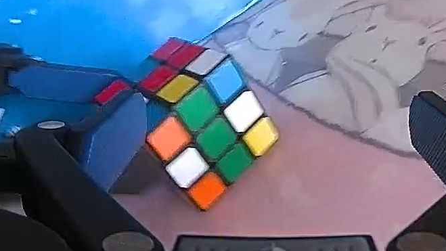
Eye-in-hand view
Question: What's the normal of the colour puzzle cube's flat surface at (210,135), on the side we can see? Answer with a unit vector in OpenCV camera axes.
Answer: (0.55, 0.32, -0.77)

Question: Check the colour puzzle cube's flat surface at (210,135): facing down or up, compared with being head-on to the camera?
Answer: down

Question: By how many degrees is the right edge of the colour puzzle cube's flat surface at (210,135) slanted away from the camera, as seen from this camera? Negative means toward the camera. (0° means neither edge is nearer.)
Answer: 34

